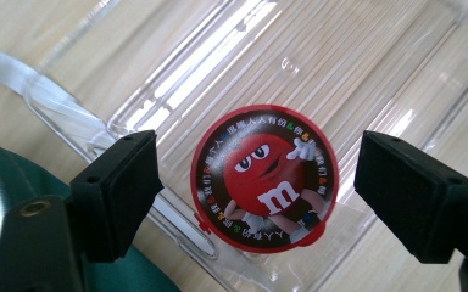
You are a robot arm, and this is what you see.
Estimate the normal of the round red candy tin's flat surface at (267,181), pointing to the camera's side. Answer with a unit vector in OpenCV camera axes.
[-0.02, -0.10, -0.99]

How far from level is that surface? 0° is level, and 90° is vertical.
2 degrees.

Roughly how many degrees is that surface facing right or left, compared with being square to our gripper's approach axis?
0 degrees.

